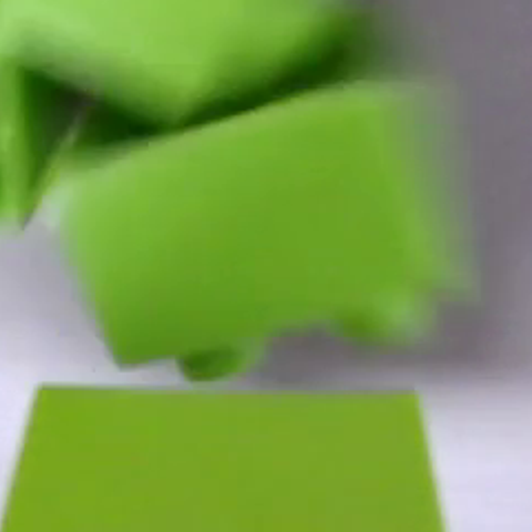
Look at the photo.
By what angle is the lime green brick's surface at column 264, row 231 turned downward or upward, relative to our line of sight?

Down by 23 deg

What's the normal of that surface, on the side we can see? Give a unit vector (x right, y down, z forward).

x=-0.01, y=0.42, z=-0.91

